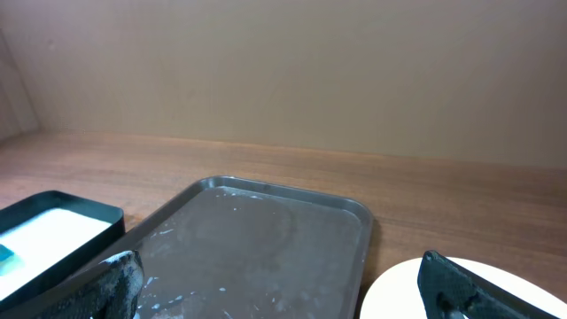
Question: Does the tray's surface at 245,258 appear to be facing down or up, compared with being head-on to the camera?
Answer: up

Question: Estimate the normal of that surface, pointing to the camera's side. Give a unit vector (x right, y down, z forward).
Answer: [-0.05, -0.90, -0.44]

